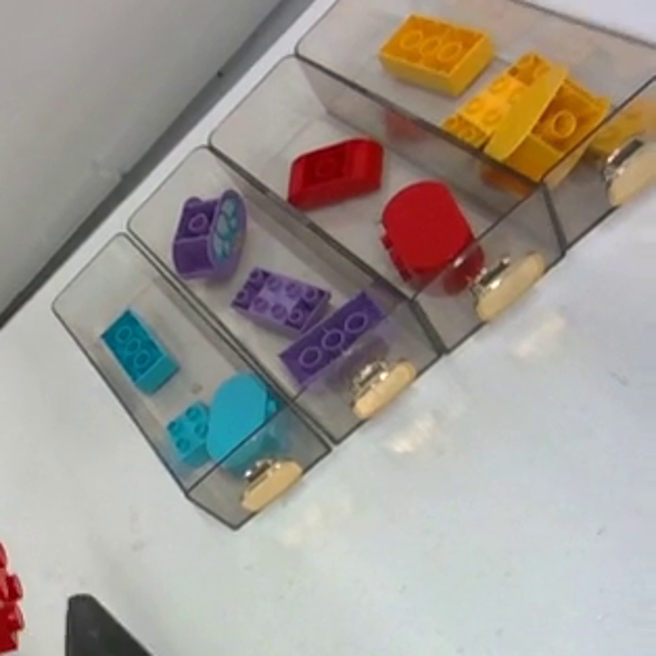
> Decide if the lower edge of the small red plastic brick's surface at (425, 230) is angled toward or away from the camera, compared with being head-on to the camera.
toward the camera
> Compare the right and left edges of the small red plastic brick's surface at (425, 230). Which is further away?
the left edge
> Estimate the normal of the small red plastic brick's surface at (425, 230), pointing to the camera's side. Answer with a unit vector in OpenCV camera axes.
x=-0.39, y=-0.47, z=-0.79
